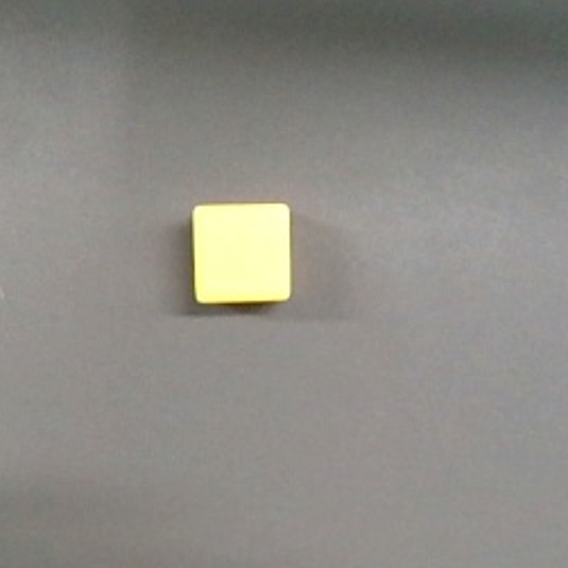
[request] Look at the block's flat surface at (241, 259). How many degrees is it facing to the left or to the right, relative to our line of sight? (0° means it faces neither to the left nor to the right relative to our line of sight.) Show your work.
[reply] Normal (right, down, forward): (0.08, -0.02, -1.00)
Result: 2° right
